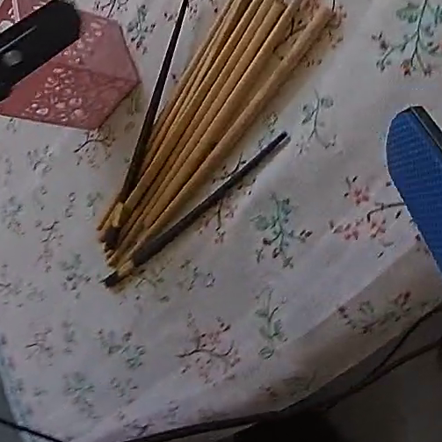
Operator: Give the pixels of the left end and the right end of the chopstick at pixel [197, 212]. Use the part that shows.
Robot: [104, 286] and [287, 133]
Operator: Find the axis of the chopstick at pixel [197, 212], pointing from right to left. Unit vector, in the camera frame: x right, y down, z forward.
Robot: (-0.61, 0.51, 0.61)
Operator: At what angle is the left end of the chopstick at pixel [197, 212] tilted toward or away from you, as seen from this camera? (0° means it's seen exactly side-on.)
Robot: 41 deg away
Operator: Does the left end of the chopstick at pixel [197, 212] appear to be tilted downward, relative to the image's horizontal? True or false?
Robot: True
